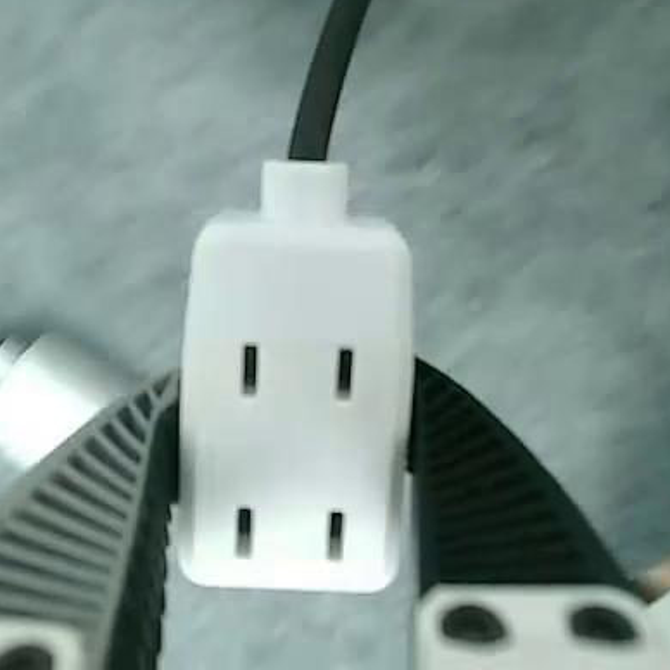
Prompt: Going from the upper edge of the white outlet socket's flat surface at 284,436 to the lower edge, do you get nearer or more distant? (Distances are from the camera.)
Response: more distant

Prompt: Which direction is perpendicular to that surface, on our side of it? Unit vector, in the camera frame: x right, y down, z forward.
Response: [0.01, 0.19, -0.98]

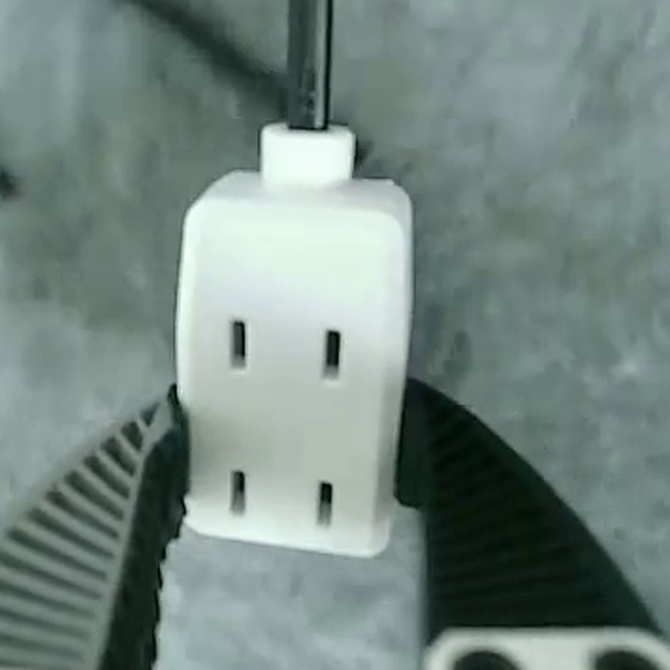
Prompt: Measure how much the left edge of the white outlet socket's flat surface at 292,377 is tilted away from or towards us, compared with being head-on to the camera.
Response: away by 12 deg

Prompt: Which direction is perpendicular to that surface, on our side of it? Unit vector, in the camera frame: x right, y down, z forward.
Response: [-0.15, 0.35, -0.92]

